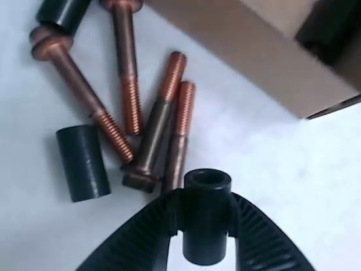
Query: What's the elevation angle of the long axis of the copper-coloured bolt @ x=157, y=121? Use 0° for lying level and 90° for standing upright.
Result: 7°
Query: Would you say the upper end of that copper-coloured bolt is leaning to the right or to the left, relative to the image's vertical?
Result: right
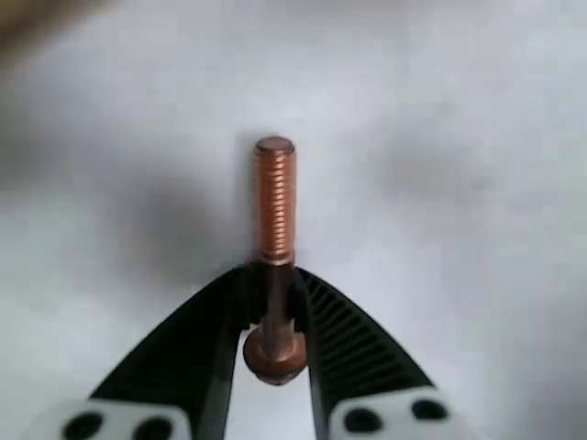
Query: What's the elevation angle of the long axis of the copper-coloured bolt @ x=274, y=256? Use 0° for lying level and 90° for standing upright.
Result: 14°
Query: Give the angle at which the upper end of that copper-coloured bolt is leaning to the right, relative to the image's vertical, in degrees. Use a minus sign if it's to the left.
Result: -1
